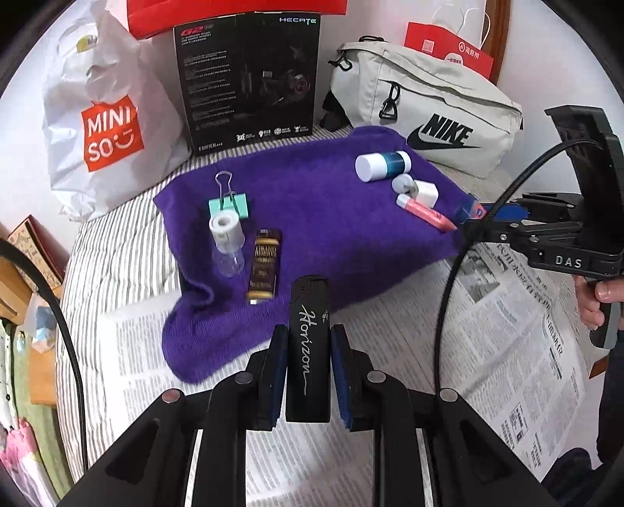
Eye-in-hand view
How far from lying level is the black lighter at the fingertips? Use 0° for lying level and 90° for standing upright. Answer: 4°
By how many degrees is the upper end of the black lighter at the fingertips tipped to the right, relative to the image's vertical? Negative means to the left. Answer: 1
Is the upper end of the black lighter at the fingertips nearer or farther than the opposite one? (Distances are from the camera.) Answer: farther
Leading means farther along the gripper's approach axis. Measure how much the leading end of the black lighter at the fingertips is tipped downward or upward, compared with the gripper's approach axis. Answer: up by 44°
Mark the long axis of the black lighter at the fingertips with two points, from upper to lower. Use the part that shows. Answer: 311,275 and 308,422
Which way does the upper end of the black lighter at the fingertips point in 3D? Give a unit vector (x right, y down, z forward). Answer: x=0.02, y=-0.82, z=0.57
